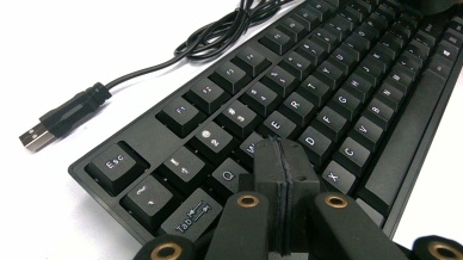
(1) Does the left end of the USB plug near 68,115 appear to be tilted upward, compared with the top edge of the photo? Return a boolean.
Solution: False
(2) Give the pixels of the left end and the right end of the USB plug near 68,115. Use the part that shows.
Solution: 25,146 and 106,88
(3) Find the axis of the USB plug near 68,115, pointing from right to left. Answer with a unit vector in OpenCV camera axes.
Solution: x=-0.64, y=0.66, z=-0.39
